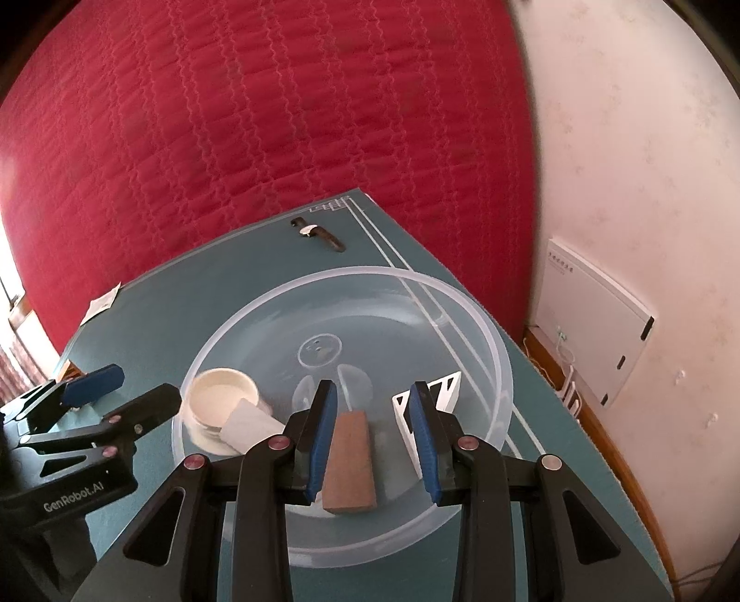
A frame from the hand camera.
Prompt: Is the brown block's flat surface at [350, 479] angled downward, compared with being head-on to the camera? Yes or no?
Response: No.

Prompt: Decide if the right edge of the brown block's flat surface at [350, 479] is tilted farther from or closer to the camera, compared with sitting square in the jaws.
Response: Closer to the camera.

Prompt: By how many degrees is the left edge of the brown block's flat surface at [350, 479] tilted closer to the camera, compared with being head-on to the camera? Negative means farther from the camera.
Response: -15

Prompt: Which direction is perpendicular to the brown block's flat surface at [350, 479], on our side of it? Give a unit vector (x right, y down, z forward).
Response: [-0.20, -0.73, -0.65]

